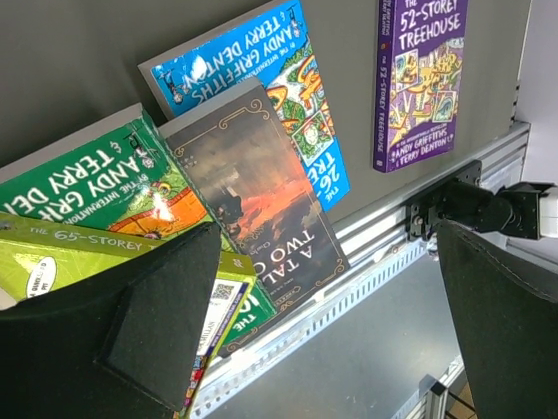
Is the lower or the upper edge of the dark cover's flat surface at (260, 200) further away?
the lower edge
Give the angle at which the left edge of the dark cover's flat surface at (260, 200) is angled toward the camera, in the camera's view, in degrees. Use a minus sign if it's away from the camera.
23
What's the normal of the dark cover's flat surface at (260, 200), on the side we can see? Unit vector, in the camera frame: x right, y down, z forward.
(0.37, 0.52, -0.77)
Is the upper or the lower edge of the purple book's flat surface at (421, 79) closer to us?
the upper edge
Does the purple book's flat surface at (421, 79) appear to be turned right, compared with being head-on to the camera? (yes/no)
yes
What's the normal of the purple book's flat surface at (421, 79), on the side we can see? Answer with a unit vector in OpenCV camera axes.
(0.56, 0.35, -0.75)
